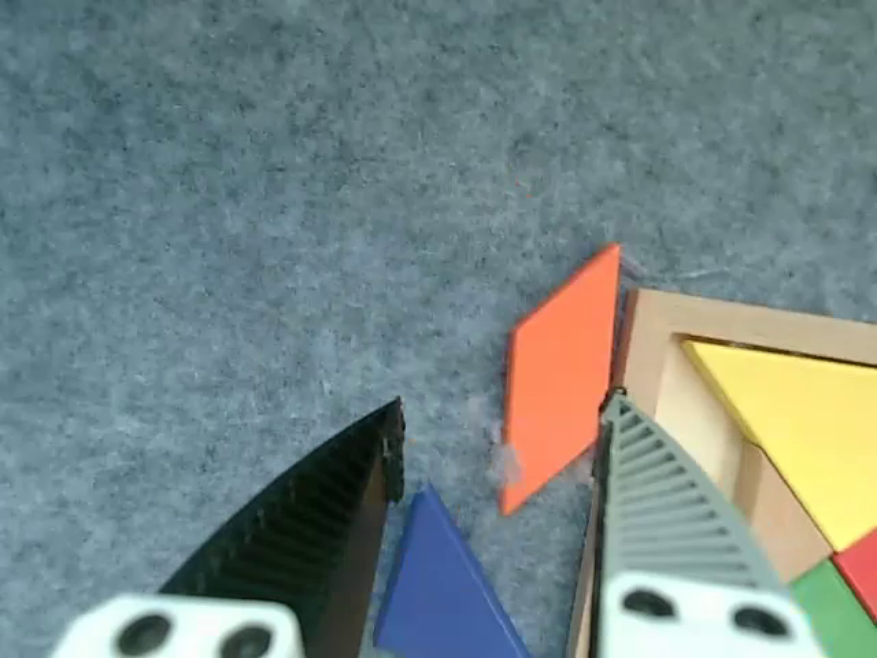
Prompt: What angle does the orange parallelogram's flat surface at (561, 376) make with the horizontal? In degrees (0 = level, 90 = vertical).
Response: 0°

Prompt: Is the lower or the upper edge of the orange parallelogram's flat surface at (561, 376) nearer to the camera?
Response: Upper

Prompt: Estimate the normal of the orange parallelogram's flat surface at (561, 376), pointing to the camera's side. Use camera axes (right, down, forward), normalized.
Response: [0.01, 0.09, -1.00]

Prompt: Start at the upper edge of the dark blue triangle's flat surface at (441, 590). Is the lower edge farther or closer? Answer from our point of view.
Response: Farther

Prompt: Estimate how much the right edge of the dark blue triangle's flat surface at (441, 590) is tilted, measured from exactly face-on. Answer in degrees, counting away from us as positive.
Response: 2

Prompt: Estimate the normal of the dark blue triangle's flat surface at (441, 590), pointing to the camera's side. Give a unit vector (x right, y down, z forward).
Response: [0.03, 0.08, -1.00]

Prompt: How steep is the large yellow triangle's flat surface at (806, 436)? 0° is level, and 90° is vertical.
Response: 1°

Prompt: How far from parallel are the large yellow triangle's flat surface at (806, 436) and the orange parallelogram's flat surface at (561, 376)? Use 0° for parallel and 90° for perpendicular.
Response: 1°

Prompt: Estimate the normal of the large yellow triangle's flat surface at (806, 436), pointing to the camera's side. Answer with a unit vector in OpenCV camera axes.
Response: [0.00, 0.07, -1.00]

